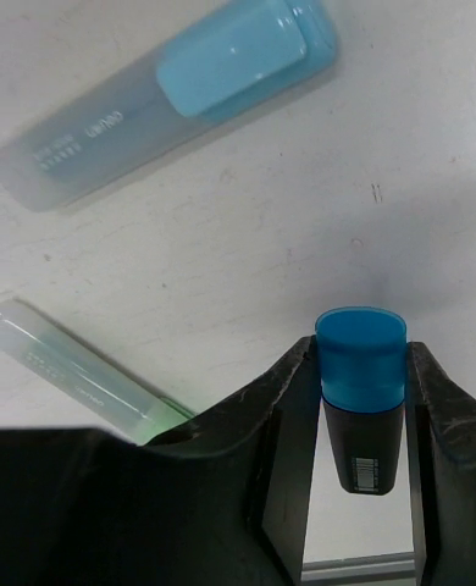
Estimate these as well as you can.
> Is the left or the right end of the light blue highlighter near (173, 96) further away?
Left.
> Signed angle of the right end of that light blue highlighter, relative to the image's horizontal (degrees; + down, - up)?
-28
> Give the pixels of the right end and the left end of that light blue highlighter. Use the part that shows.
(326, 13) and (5, 187)
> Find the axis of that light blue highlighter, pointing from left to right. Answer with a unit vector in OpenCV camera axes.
x=0.75, y=-0.24, z=-0.62
